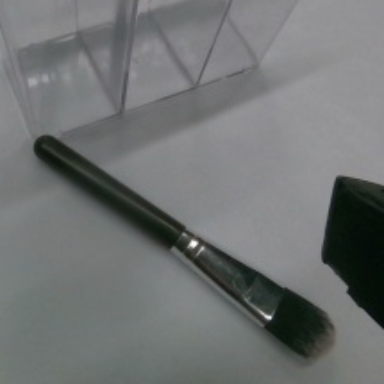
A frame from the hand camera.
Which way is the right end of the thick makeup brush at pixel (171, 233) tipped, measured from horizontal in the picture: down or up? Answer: down
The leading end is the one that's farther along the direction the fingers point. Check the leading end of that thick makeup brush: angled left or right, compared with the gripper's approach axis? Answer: left
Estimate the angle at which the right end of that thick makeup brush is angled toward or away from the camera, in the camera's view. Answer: 1° away
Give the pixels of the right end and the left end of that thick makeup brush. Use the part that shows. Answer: (330, 346) and (37, 139)
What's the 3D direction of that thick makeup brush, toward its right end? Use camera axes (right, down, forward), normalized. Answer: x=0.83, y=0.56, z=0.00
